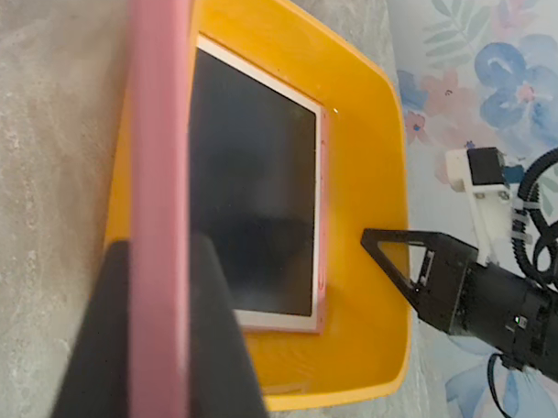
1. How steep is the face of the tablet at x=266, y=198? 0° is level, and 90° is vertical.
1 deg
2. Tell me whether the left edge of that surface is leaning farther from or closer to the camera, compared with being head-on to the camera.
closer
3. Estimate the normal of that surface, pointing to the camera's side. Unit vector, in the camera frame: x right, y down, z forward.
[0.86, 0.05, -0.51]
